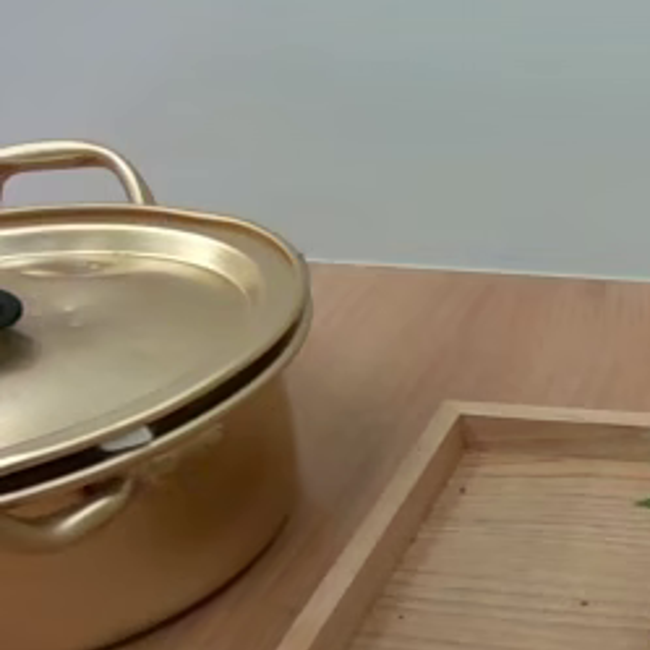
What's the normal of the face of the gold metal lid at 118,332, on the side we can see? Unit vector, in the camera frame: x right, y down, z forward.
(-0.10, -0.90, -0.43)
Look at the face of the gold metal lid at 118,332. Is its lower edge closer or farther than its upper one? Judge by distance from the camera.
Closer.
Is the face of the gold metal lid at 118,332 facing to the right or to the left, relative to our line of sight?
Left.
